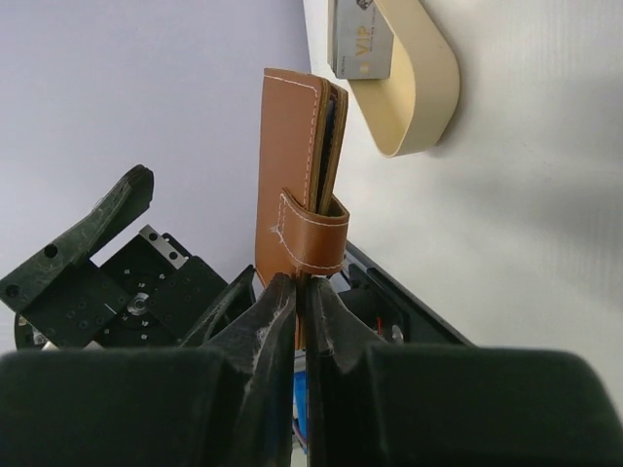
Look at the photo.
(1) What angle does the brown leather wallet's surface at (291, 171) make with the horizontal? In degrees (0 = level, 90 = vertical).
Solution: 14 degrees.
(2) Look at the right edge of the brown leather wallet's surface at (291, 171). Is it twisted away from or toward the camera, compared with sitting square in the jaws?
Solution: Toward.
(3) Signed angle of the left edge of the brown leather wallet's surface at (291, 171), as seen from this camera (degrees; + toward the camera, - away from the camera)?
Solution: -69
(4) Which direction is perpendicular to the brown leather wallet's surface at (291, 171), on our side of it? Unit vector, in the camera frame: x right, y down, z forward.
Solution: (-0.92, 0.04, -0.40)
